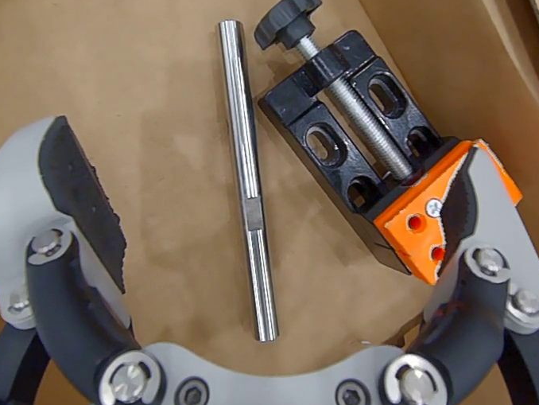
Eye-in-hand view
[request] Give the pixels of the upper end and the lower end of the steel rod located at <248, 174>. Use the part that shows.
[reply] <229, 19> and <269, 342>
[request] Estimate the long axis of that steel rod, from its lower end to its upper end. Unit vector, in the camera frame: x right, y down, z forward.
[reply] x=-0.13, y=-0.98, z=-0.12
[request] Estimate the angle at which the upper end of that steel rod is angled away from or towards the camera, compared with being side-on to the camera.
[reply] 3° towards the camera
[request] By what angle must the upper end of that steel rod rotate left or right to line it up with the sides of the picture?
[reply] turn it 7° right
